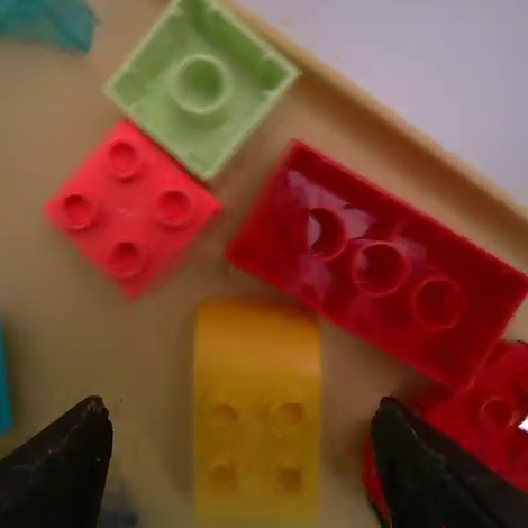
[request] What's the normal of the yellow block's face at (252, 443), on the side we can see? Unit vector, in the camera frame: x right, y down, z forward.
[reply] [0.02, 0.10, -0.99]
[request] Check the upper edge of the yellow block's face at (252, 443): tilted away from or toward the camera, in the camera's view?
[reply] Toward.
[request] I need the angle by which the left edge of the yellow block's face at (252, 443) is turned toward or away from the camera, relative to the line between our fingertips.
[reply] 2 degrees away.
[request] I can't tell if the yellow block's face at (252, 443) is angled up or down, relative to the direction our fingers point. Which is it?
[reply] Up.
